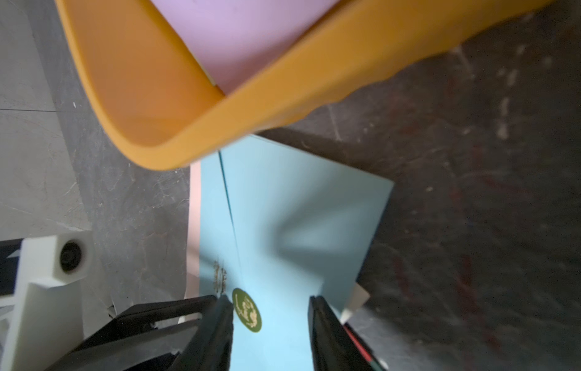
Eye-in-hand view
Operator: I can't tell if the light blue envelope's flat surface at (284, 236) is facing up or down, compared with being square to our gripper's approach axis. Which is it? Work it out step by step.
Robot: Normal (right, down, forward): [-0.53, 0.19, -0.83]
Fingers: [-0.06, -0.44, 0.89]
Result: Up.
